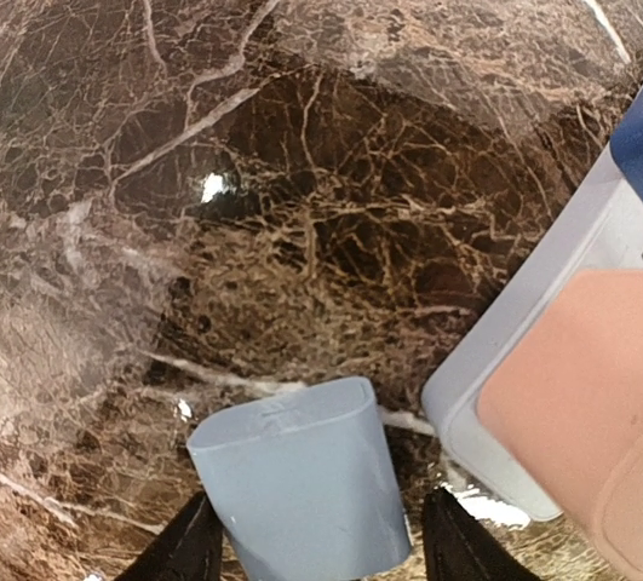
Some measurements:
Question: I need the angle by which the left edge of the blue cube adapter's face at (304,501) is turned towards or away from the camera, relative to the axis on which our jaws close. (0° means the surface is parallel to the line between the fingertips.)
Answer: 2 degrees away

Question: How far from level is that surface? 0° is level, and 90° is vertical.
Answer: 2 degrees

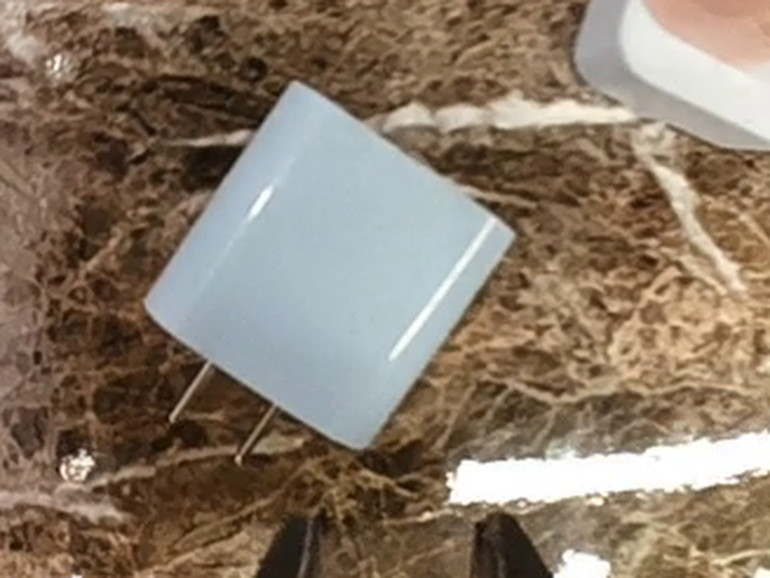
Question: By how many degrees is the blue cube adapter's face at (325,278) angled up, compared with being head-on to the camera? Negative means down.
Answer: -10

